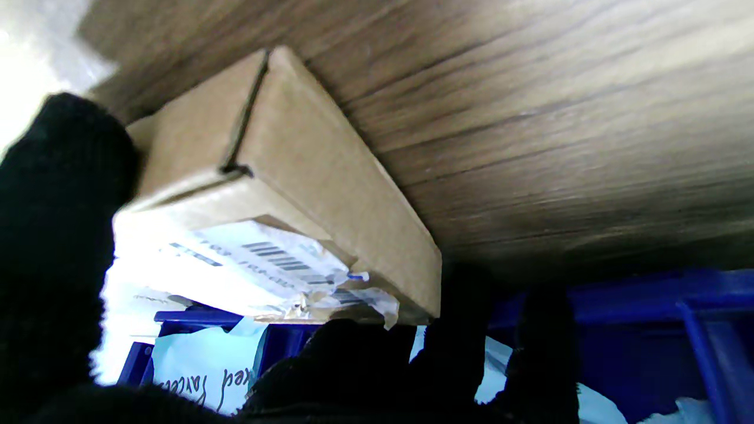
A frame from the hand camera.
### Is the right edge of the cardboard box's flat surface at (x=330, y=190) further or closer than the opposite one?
Further.

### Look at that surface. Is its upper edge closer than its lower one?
No.

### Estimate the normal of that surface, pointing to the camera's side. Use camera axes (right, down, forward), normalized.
[0.87, -0.12, -0.47]

